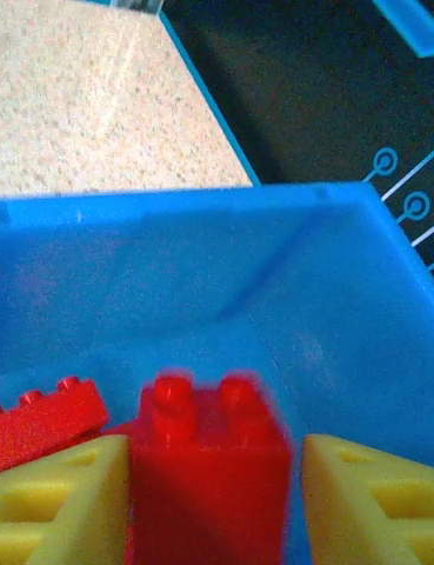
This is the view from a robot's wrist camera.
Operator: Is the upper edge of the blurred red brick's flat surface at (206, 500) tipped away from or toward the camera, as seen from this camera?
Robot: toward
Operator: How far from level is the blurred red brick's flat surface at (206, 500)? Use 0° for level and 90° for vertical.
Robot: 52 deg
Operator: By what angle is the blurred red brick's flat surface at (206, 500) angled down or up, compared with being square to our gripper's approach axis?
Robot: 13 deg up
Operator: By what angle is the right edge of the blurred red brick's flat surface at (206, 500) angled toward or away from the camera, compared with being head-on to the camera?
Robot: 0 deg
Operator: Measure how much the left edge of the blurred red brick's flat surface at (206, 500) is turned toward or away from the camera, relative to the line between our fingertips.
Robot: 1 deg toward
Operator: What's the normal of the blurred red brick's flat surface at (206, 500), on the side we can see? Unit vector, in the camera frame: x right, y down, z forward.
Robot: [0.03, 0.22, -0.98]
